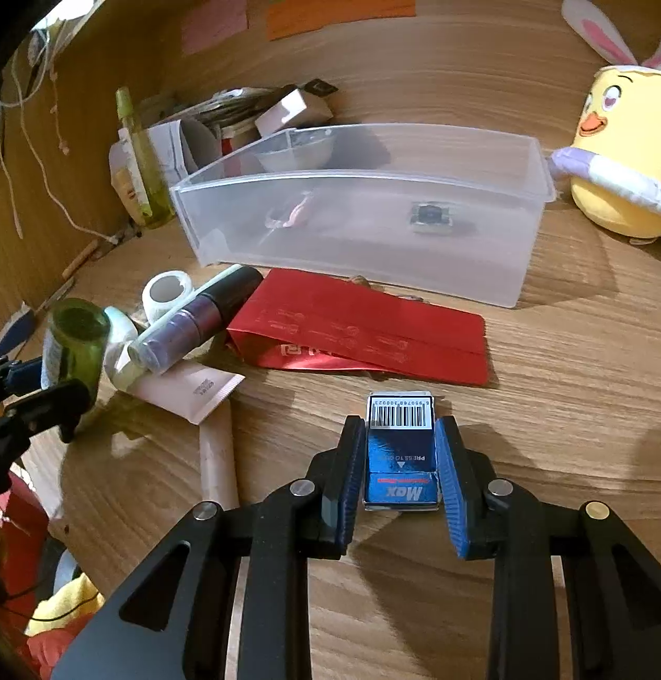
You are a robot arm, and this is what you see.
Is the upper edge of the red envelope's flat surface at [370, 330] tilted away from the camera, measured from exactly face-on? yes
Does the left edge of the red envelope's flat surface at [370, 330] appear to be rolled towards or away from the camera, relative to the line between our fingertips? towards the camera
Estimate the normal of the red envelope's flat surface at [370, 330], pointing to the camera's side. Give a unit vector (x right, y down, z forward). x=0.03, y=-0.68, z=-0.73
